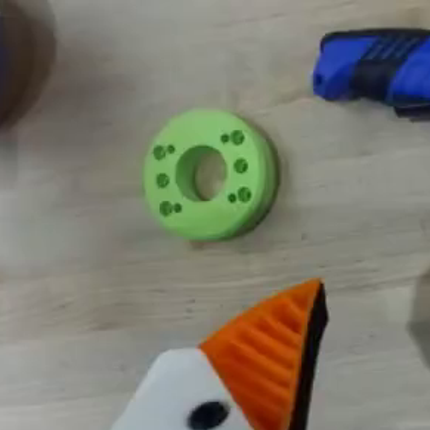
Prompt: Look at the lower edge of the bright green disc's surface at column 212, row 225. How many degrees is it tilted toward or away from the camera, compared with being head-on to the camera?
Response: Toward the camera by 6 degrees

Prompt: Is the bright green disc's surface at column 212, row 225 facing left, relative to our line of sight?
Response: Yes

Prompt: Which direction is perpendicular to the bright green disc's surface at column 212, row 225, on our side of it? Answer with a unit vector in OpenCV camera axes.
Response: x=-0.54, y=-0.10, z=-0.84

